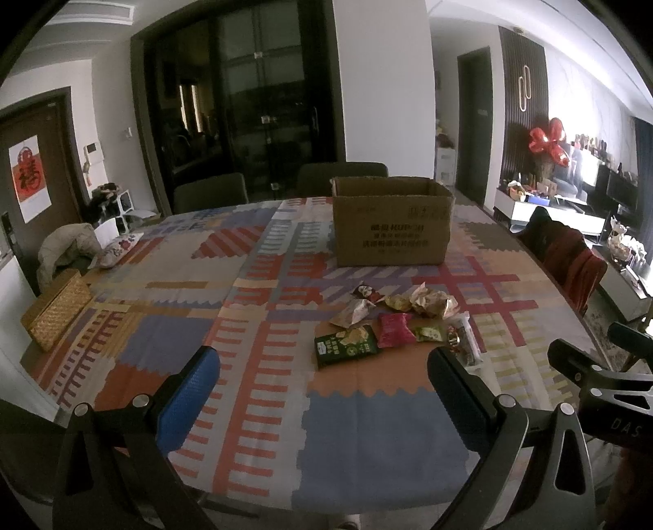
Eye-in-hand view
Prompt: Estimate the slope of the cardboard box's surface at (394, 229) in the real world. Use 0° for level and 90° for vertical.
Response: 89°

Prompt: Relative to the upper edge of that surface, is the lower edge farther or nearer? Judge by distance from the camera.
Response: Farther

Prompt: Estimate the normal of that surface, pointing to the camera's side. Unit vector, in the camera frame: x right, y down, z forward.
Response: x=-0.05, y=0.57, z=-0.82

